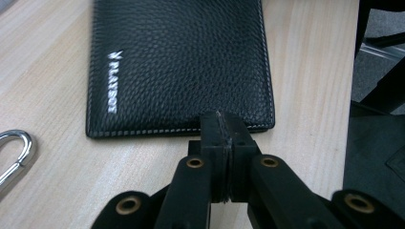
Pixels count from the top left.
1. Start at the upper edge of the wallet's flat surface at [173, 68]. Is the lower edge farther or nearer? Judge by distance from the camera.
nearer
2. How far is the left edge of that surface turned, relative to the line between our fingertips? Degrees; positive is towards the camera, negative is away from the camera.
6
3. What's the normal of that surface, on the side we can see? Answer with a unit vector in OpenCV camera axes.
(0.10, -0.30, -0.95)
